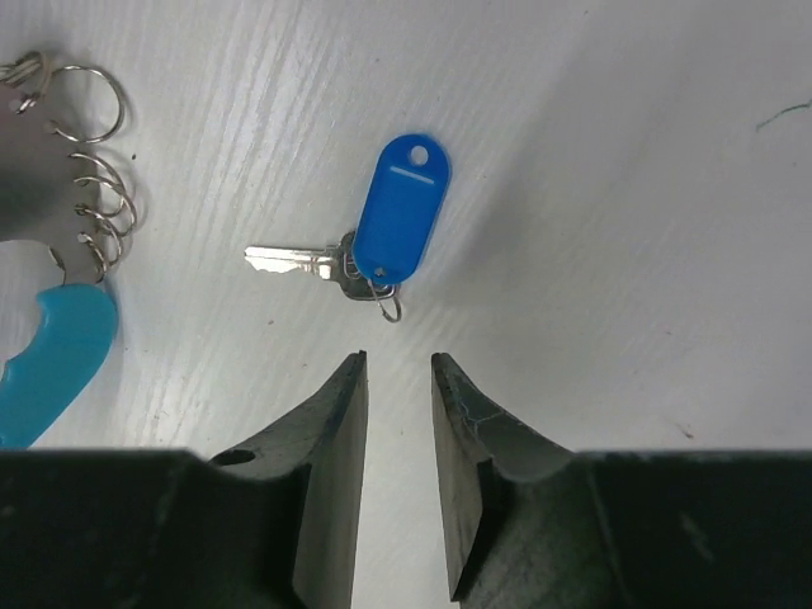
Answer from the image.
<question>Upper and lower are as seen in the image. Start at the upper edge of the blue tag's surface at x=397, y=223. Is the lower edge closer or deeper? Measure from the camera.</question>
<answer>deeper</answer>
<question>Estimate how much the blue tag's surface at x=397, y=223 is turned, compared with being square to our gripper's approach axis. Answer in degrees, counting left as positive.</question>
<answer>7</answer>
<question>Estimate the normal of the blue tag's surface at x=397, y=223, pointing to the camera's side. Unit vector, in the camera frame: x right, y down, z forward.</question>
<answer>x=-0.10, y=0.37, z=-0.93</answer>
